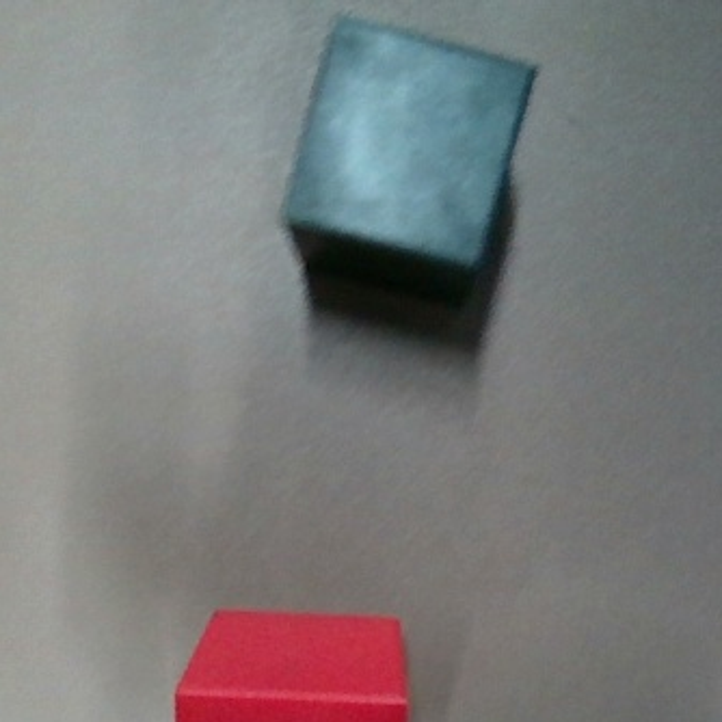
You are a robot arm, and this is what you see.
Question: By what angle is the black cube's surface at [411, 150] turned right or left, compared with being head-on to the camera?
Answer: 0 degrees

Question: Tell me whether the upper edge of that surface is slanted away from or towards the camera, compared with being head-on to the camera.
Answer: Away

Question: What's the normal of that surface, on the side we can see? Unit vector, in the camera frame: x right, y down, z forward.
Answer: x=-0.06, y=-0.13, z=-0.99

